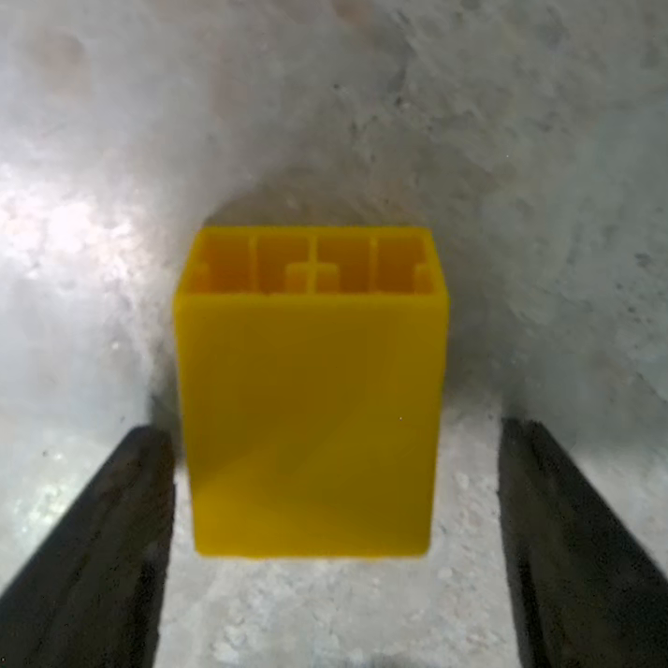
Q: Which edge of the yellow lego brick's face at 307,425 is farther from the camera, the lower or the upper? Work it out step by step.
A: Normal (right, down, forward): [0.01, 0.60, -0.80]
Result: the lower edge
